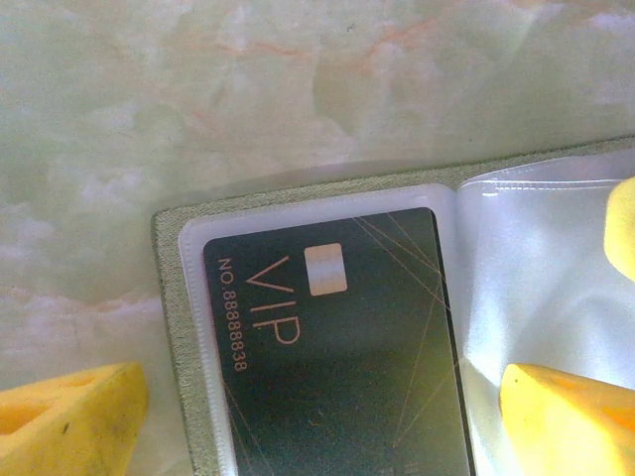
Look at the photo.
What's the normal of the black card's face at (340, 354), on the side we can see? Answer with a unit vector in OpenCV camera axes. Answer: (0.09, -0.05, -0.99)
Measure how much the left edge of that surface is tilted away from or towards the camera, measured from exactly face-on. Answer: 9 deg towards the camera
